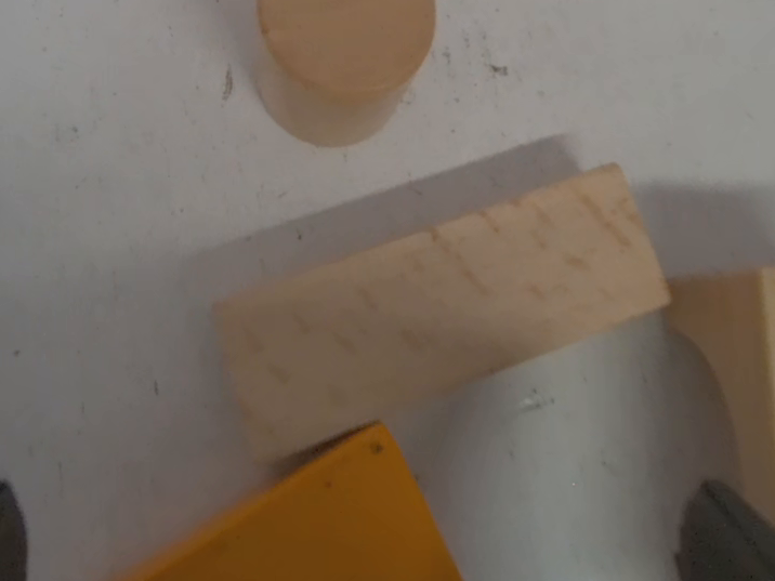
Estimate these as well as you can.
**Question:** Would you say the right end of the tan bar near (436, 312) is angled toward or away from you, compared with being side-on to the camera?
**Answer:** Away from me

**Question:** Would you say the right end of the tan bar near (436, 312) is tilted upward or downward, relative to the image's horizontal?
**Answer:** Upward

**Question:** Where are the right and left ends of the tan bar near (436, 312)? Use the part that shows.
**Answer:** (648, 228) and (230, 394)

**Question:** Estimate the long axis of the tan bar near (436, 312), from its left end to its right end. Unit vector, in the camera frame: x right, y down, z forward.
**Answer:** x=0.92, y=-0.34, z=0.19

